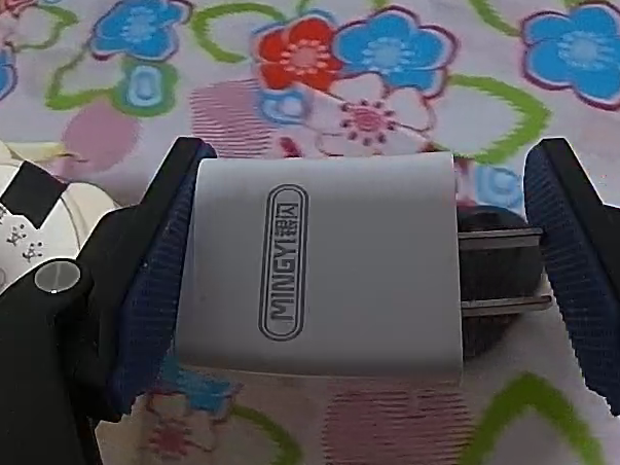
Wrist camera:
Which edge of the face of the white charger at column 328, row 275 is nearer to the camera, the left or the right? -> Right.
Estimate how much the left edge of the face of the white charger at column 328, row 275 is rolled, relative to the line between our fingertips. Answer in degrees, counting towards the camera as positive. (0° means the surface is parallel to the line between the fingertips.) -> -9
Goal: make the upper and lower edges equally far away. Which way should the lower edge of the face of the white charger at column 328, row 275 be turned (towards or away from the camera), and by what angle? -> Turn it away from the camera by 15 degrees.
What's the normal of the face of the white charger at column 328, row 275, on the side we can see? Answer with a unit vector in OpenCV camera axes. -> [-0.23, -0.33, -0.92]
